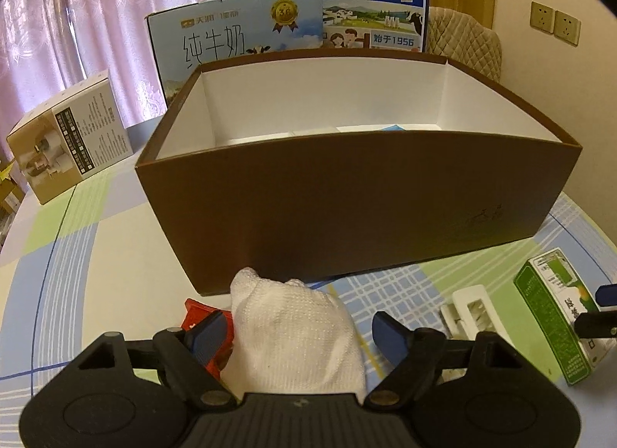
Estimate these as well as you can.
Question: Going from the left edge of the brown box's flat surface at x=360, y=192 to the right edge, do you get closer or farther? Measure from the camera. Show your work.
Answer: Normal (right, down, forward): (0.17, 0.70, -0.70)
Result: farther

